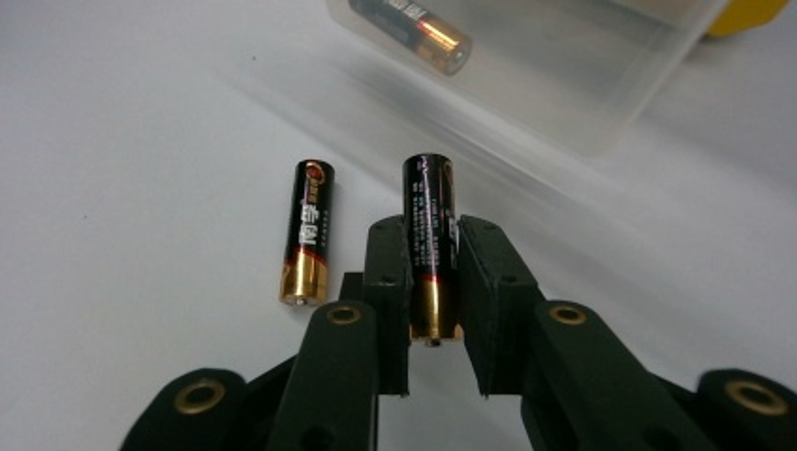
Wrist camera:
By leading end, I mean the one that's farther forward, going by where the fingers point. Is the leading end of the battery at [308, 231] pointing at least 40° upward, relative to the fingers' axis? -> yes
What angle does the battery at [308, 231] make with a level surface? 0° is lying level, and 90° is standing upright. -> 2°
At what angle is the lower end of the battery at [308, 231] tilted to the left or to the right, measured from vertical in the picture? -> to the left by 5°
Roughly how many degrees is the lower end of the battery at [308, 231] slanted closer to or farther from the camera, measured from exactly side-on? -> closer to the camera by 22°
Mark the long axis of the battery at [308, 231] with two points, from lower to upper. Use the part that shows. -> [302, 304] and [314, 159]
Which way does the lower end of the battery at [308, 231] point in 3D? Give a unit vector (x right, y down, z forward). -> x=0.01, y=0.92, z=-0.39
